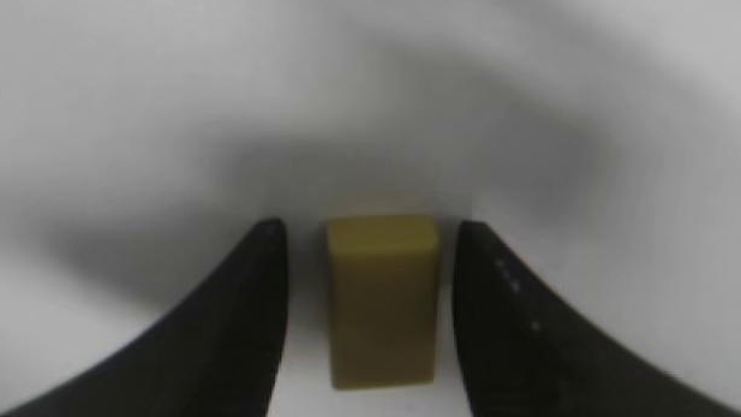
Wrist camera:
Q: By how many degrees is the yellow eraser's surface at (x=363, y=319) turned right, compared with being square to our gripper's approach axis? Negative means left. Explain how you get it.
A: Normal (right, down, forward): x=0.08, y=0.45, z=-0.89
Fingers: x=-0.01, y=-0.51, z=0.86
Result: 4
